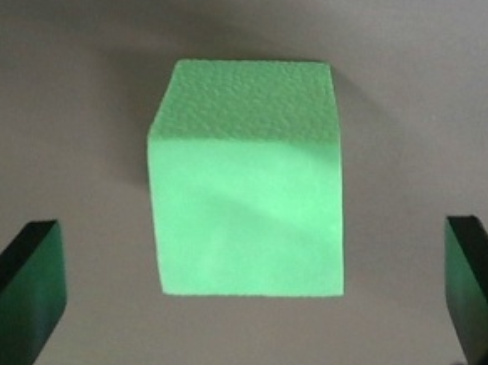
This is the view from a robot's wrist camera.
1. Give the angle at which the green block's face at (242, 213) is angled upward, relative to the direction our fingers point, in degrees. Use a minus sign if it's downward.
-10
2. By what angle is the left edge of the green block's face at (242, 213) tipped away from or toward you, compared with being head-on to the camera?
away from me by 7°
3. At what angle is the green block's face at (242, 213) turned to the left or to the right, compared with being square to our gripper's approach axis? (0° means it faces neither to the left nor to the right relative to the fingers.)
to the left by 2°
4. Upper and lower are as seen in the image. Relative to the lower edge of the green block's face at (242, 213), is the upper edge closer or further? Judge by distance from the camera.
closer
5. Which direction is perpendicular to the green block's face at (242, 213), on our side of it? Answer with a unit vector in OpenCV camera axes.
(-0.09, 0.55, -0.83)
